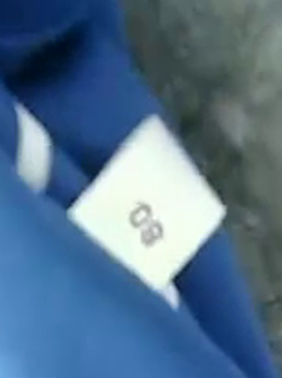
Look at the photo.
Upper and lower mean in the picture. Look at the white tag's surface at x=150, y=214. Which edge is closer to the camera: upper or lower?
Upper.
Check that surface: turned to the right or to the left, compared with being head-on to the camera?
Right.
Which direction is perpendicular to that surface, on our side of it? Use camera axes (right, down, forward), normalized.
x=0.17, y=0.13, z=-0.98
